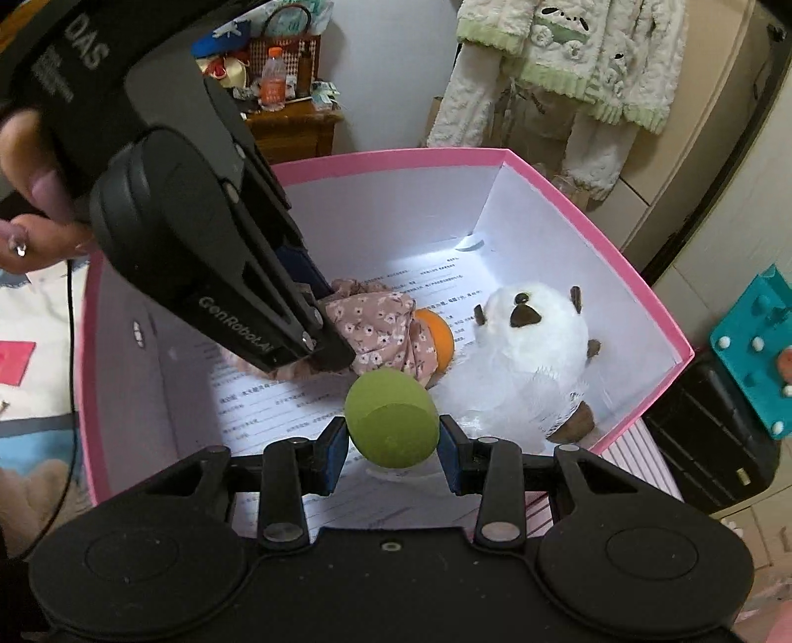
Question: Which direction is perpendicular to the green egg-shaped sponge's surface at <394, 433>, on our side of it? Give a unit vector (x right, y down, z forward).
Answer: (0.01, 0.10, -0.99)

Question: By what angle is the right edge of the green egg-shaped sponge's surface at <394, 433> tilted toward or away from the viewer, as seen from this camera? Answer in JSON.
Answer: {"direction": "none", "degrees": 0}

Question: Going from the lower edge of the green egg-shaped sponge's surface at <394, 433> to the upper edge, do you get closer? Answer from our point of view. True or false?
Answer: true

